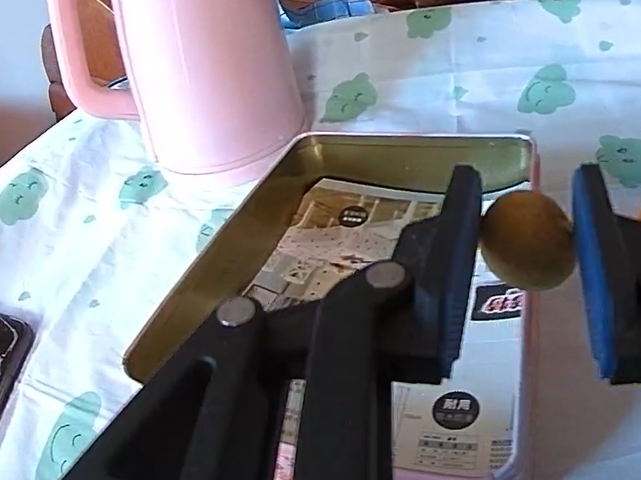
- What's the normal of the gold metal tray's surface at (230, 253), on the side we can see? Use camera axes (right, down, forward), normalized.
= [0.91, 0.15, -0.38]
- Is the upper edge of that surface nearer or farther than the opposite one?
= nearer
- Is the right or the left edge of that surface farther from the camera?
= right
